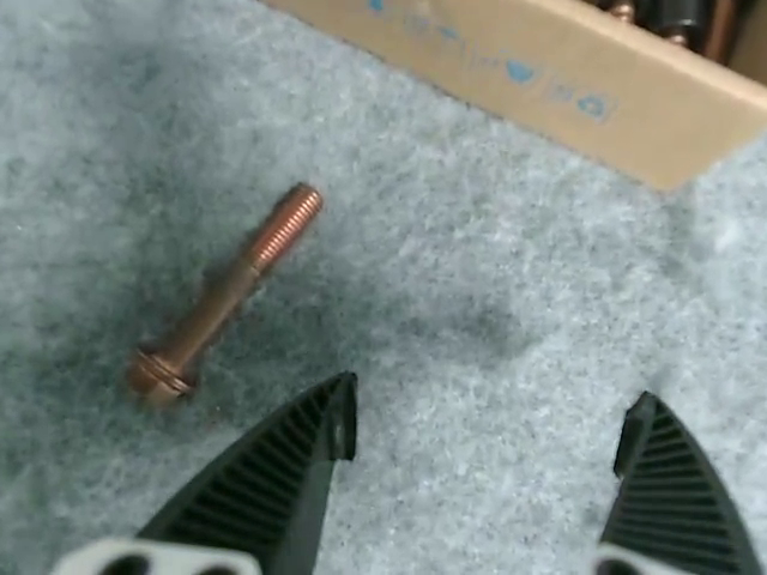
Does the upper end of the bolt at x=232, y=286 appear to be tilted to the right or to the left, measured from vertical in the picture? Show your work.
Ends: upper x=314, y=187; lower x=141, y=395
Result: right
